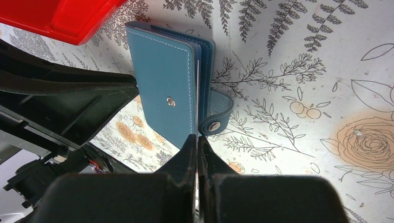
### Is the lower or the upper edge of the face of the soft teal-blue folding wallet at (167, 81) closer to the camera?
upper

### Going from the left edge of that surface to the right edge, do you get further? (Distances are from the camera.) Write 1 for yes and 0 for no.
0

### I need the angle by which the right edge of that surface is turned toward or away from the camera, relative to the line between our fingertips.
toward by 41 degrees

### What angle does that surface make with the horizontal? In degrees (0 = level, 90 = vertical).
9 degrees

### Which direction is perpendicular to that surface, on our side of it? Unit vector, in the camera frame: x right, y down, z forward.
(-0.66, 0.46, -0.59)

